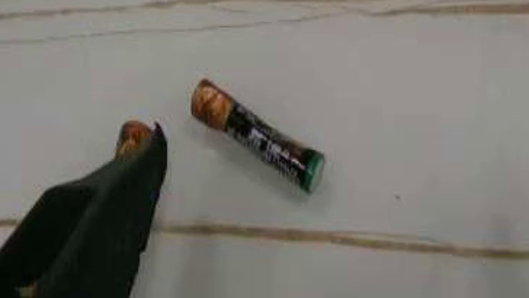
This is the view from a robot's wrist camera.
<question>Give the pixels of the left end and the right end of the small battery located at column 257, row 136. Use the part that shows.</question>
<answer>column 193, row 93 and column 320, row 178</answer>
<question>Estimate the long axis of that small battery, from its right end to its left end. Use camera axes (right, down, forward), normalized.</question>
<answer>(-0.82, -0.42, 0.39)</answer>
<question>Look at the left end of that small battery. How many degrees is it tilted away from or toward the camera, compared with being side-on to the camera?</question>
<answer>Away by 25°</answer>
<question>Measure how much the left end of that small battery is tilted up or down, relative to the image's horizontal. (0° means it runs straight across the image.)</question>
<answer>Up by 34°</answer>
